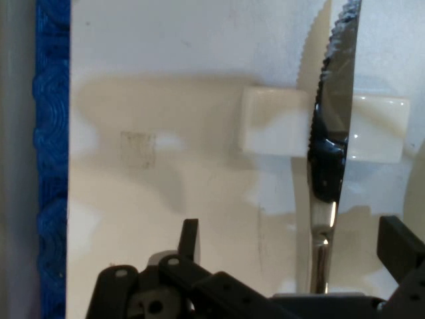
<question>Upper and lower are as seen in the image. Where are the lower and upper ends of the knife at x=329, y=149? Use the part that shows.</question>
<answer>x=315, y=293 and x=346, y=0</answer>
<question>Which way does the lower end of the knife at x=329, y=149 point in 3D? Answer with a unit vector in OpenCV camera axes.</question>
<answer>x=0.01, y=0.93, z=0.38</answer>
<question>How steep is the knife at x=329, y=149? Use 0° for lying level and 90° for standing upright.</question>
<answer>10°</answer>
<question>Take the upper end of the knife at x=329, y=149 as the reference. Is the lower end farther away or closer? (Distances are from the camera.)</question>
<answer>Farther away</answer>
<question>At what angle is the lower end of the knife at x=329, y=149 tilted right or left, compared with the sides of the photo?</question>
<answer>Left by 6°</answer>
